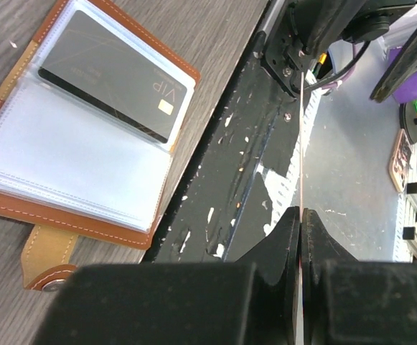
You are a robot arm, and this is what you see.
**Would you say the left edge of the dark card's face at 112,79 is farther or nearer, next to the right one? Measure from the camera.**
Nearer.

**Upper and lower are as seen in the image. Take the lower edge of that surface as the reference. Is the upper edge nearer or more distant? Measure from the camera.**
More distant.

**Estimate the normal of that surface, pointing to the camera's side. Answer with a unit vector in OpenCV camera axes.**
(0.61, -0.11, -0.78)

